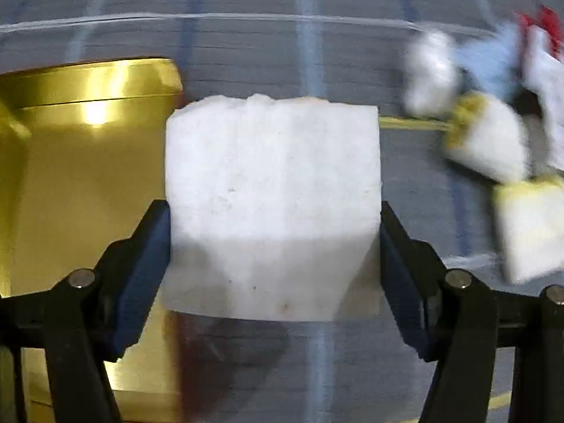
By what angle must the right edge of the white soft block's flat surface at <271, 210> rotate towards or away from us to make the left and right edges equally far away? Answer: Turn it 5° away from us.
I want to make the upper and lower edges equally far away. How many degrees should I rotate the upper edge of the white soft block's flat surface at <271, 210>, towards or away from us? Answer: Turn it 1° away from us.
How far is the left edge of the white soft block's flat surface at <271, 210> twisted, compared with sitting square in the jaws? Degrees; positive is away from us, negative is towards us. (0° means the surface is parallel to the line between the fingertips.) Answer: 6
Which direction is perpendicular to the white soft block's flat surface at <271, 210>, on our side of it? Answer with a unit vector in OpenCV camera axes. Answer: [-0.06, 0.02, -1.00]
